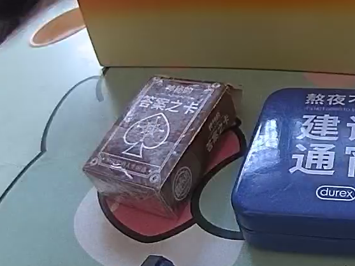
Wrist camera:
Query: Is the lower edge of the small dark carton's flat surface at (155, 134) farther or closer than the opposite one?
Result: Closer.
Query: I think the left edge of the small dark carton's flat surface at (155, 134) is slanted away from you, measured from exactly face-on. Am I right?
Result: Yep.
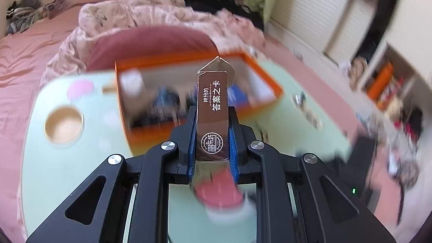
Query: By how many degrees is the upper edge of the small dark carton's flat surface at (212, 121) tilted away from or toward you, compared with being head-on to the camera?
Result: Away from me by 7°.
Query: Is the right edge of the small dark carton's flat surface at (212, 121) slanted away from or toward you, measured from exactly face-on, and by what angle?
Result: Away from me by 4°.
